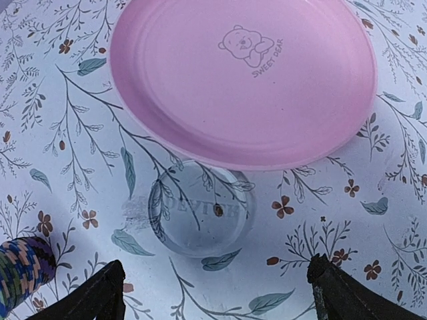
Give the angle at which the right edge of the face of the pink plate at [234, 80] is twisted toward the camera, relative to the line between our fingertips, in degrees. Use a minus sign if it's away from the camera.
1

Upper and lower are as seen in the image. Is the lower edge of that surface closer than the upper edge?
yes

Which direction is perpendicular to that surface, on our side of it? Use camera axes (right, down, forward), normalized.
[-0.03, -0.18, -0.98]

